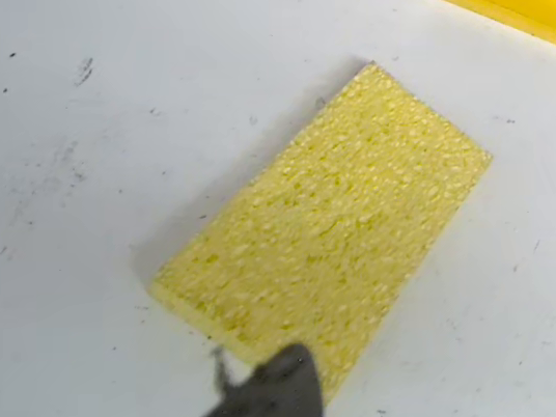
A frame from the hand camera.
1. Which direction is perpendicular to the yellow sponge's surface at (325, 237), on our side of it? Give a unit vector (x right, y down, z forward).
[0.16, -0.38, -0.91]
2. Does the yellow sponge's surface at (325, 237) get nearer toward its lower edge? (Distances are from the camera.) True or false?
true
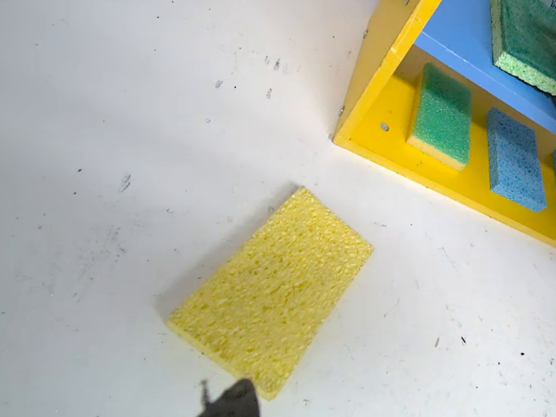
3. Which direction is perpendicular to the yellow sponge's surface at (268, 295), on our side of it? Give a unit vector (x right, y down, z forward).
[0.25, -0.43, -0.87]
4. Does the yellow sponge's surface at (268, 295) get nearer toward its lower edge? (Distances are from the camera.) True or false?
true
